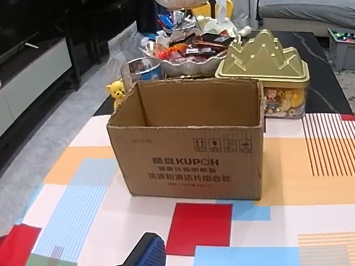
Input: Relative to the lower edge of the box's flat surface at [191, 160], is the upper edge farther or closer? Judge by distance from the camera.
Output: Closer.
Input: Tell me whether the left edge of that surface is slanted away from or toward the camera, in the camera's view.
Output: Away from the camera.
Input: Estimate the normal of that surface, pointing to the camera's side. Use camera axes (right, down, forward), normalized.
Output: [-0.23, 0.60, -0.76]
